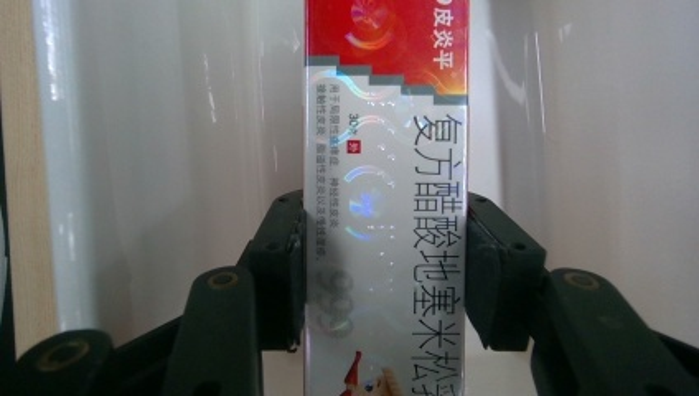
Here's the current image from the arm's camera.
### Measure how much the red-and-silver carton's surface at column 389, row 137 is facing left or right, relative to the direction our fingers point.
left by 1 degree

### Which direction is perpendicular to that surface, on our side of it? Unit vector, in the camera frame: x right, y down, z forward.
x=-0.01, y=0.03, z=-1.00

